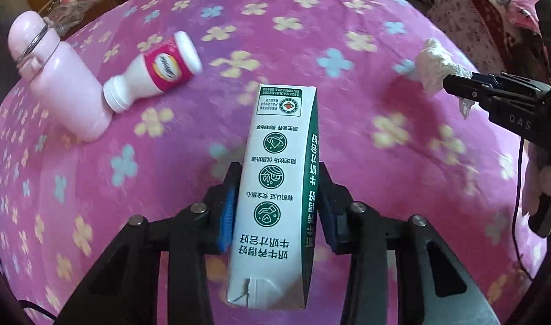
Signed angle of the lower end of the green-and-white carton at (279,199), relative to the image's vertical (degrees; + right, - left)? -5
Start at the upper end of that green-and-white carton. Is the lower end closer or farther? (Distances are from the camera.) Closer.
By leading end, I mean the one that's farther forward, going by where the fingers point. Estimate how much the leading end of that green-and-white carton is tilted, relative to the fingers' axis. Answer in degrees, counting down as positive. -42
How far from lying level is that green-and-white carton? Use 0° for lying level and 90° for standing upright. 0°.
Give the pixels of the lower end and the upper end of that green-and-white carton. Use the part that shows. (269,310) and (287,85)
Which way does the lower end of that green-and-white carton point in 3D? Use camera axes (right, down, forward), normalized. [-0.08, 0.94, -0.33]
